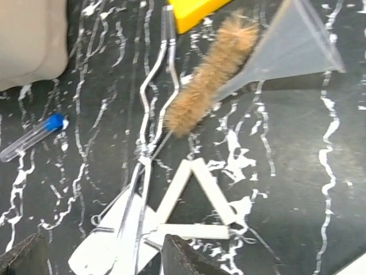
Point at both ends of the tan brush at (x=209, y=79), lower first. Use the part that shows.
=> (x=170, y=132) and (x=252, y=18)
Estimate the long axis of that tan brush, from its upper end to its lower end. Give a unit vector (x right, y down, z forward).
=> x=-0.58, y=0.79, z=0.20
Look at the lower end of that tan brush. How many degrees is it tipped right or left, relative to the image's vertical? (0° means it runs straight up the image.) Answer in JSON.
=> {"direction": "left", "degrees": 36}
